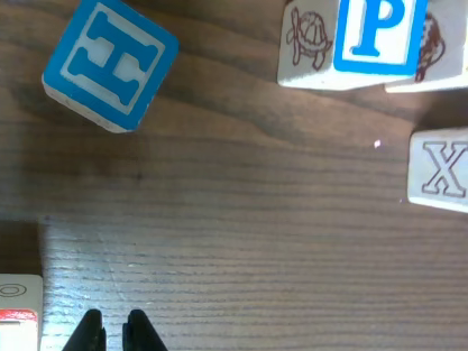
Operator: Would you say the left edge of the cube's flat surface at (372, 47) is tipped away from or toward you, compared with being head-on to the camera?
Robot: Toward me
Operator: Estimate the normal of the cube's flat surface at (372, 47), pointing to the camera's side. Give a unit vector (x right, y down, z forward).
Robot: [0.43, 0.11, -0.90]
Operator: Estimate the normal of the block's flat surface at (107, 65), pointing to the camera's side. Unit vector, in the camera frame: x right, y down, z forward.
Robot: [0.42, 0.10, -0.90]
